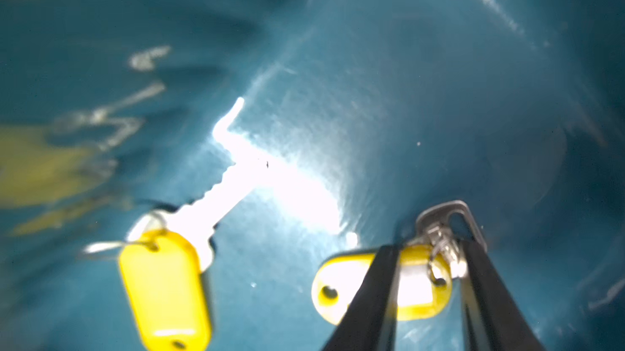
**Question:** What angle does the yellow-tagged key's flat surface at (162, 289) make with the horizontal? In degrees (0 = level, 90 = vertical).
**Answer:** 3°

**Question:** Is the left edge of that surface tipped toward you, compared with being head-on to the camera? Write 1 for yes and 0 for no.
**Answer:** 0

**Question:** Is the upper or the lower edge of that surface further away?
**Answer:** the lower edge

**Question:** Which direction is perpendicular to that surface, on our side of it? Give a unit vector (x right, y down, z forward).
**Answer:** [-0.22, 0.39, -0.90]

